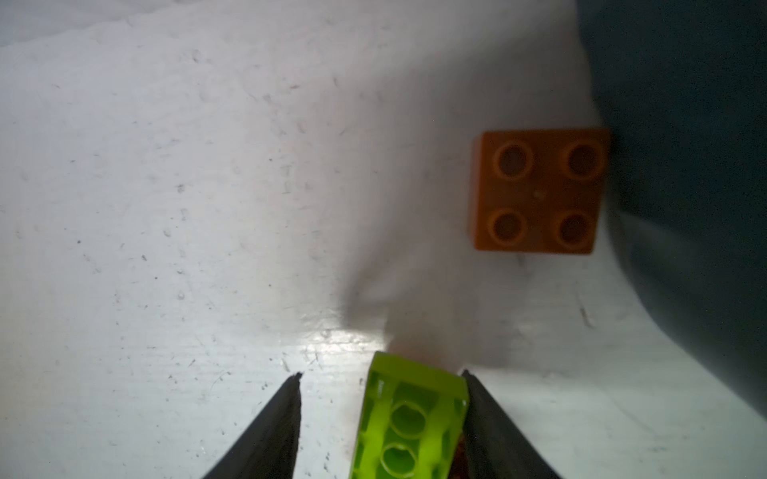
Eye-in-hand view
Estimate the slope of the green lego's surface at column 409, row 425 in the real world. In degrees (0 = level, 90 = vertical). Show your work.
Normal (right, down, forward): [-0.26, 0.23, -0.94]
Up: [-0.19, 0.23, -0.96]
Result: 4°

